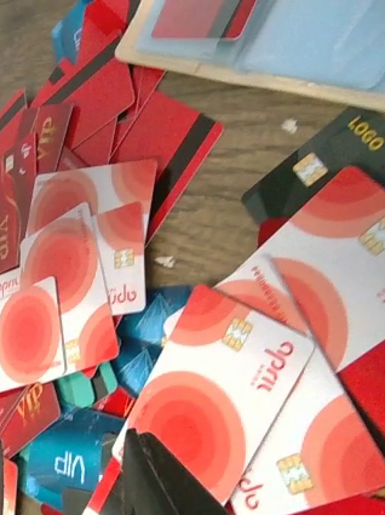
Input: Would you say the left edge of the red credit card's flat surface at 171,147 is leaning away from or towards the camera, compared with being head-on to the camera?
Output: Away
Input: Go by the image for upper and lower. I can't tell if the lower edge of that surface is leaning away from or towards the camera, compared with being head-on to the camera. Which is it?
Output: Towards
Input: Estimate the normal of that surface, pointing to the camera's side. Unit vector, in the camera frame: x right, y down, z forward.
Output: x=-0.54, y=-0.21, z=-0.82
